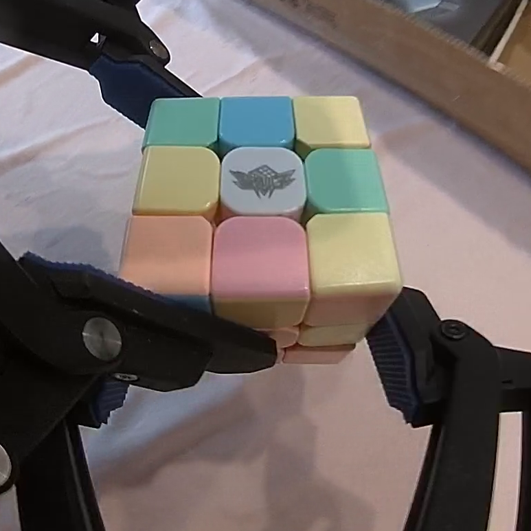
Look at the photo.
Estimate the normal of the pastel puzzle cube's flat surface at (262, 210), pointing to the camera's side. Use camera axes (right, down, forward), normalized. (0.03, -0.43, -0.90)
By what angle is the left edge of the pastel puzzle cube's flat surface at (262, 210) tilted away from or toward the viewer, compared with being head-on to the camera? toward by 2 deg
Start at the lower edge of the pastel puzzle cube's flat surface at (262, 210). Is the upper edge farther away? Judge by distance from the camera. yes
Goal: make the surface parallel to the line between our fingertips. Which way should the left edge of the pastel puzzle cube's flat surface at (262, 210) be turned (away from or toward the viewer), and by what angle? 0 deg
